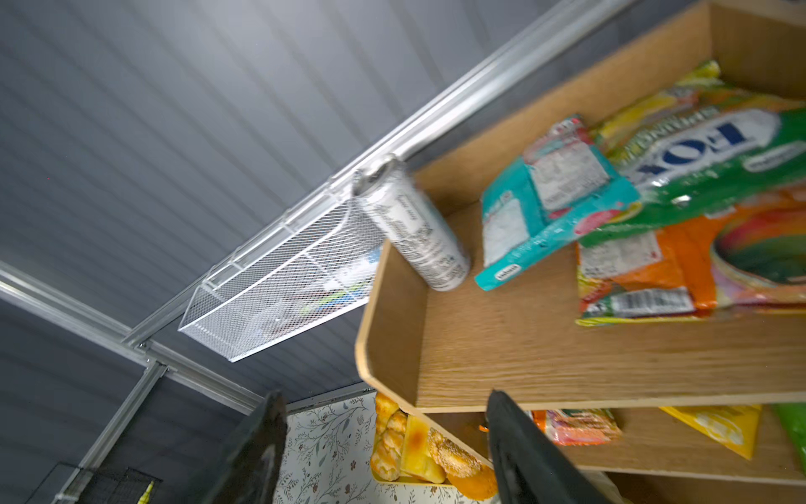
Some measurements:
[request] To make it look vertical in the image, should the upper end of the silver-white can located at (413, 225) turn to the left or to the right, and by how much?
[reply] Turn it to the right by 38°
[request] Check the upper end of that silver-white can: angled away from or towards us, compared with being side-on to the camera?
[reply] Towards us
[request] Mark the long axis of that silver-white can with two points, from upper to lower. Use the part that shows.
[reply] (367, 166) and (460, 284)
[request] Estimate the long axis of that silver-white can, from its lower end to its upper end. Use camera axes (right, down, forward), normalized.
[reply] (-0.59, -0.64, -0.50)
